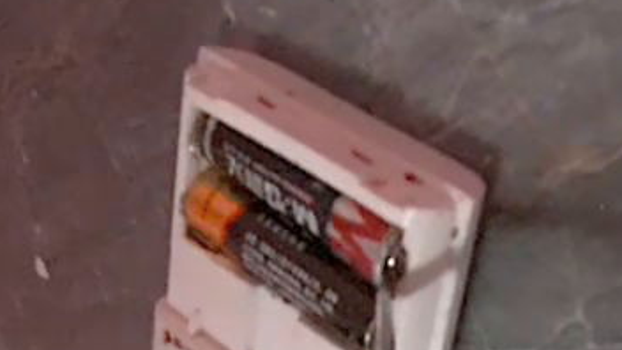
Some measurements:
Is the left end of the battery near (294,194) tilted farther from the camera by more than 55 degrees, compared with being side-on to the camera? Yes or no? no
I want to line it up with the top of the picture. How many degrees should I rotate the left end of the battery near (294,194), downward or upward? turn it 34 degrees down
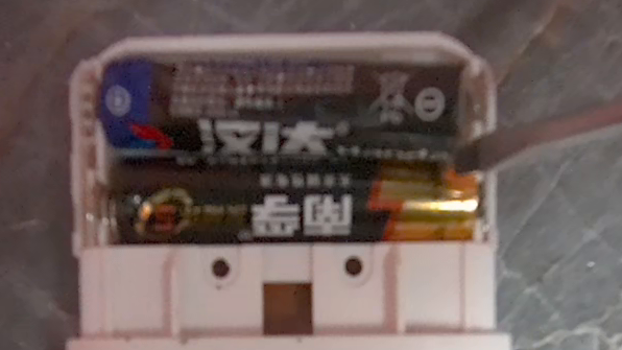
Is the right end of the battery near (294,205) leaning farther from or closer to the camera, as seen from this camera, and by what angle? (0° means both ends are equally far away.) 0 degrees
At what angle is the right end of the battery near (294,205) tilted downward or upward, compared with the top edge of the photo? 1 degree up
